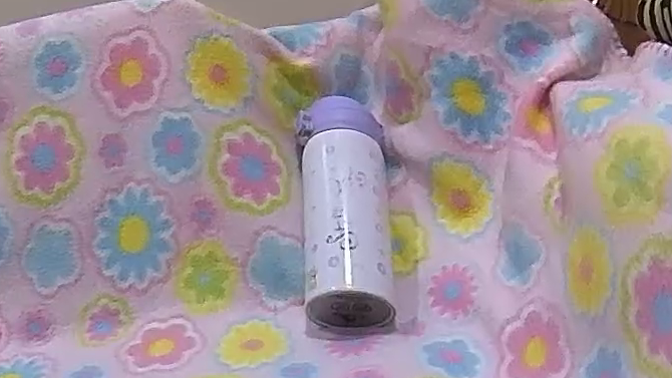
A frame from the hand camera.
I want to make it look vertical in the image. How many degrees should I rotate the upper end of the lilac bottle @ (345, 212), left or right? turn it 4° right
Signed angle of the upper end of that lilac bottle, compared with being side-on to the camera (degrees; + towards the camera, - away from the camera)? -36
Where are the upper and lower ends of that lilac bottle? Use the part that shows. (335, 95) and (351, 330)
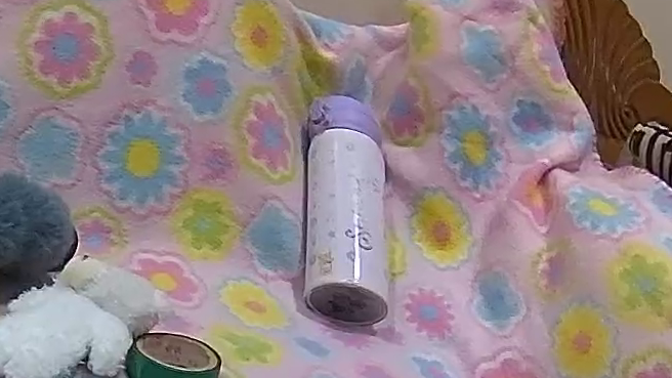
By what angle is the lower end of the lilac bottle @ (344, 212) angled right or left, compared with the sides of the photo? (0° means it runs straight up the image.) 1° right
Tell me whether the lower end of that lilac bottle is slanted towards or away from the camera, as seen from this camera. towards
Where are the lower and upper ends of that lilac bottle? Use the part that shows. (343, 329) and (338, 95)
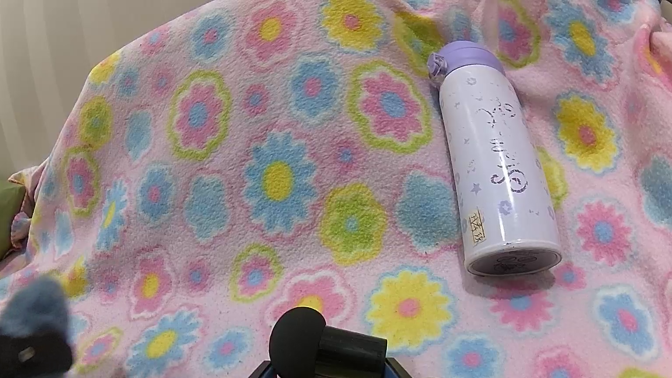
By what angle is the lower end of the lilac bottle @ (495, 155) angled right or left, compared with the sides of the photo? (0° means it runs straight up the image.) 14° right
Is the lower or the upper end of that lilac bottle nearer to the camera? lower
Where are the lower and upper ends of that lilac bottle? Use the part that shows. (515, 275) and (457, 41)
